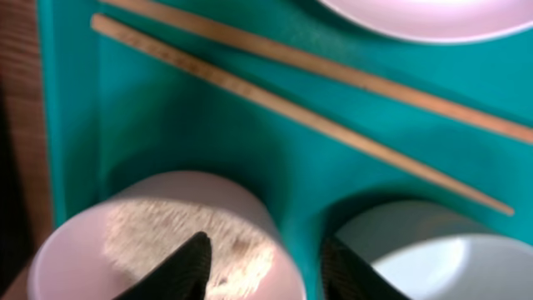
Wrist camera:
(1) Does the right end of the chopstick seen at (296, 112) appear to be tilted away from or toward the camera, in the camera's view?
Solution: Away
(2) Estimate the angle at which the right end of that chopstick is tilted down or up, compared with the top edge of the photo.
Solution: 24 deg down
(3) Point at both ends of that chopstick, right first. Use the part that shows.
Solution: (514, 212) and (91, 20)
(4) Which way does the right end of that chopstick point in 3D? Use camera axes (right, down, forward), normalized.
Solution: [0.91, 0.38, 0.17]
